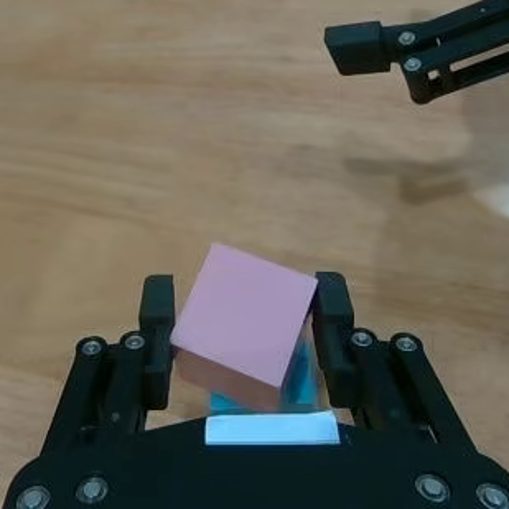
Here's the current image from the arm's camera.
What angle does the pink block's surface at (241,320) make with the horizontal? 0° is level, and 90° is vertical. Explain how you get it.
Normal (right, down, forward): (0.04, -0.44, -0.90)
Up: (-0.14, -0.46, -0.88)
Result: 10°
